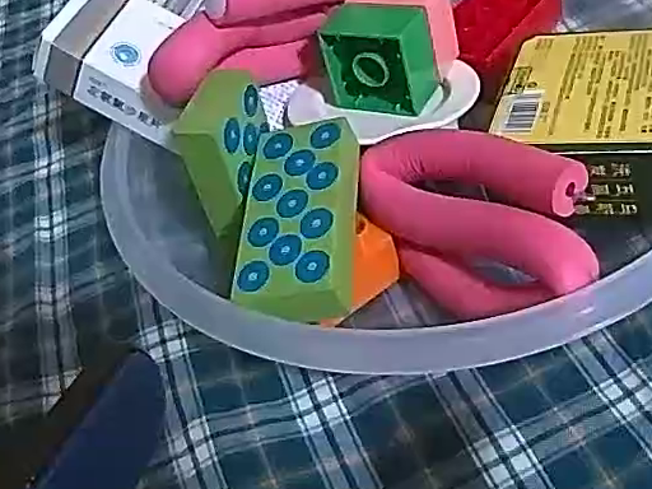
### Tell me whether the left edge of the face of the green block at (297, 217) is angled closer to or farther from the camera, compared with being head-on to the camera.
Farther.

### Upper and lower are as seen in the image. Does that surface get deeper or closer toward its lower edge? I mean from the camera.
Closer.

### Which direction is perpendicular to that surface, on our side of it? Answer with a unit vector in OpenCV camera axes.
[-0.38, -0.55, -0.74]

